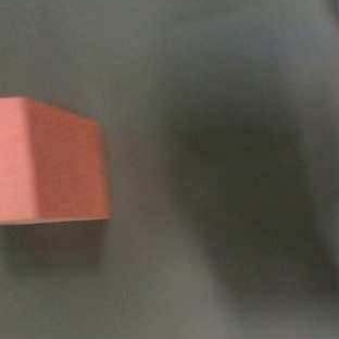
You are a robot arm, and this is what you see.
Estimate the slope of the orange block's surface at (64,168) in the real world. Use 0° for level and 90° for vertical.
90°
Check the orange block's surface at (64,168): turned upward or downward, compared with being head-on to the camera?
upward
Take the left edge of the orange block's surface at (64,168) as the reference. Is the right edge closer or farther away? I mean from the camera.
farther away
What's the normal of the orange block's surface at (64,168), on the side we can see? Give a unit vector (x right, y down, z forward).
(0.90, -0.12, -0.43)
